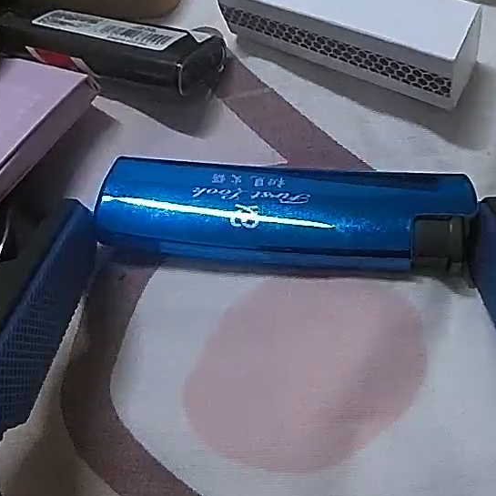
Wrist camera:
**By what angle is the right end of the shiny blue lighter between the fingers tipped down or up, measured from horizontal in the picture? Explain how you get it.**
Ends: right (x=479, y=228); left (x=94, y=196)
Result: 5 degrees down

